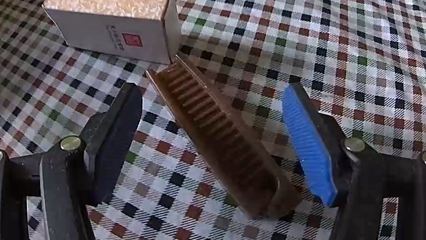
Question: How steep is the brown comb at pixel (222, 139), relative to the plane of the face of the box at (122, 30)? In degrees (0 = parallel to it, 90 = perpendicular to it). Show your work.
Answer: Ends: lower (284, 215); upper (165, 58)
Axis, upper to lower (right, down, forward): x=0.55, y=0.76, z=-0.34
Other normal: x=-0.15, y=0.92, z=-0.37
Result: 47 degrees.

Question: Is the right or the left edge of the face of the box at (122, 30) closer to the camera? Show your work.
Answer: Normal (right, down, forward): x=-0.15, y=0.92, z=-0.37
Result: Right.

